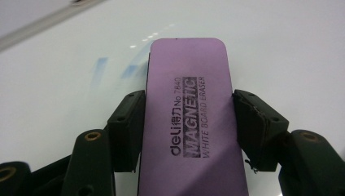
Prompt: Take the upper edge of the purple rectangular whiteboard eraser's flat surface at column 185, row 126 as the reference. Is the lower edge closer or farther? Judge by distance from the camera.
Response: closer

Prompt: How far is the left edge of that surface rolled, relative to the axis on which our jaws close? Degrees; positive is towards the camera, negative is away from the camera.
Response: 1

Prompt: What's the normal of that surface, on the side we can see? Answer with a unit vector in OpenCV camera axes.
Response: (0.02, -0.44, -0.90)

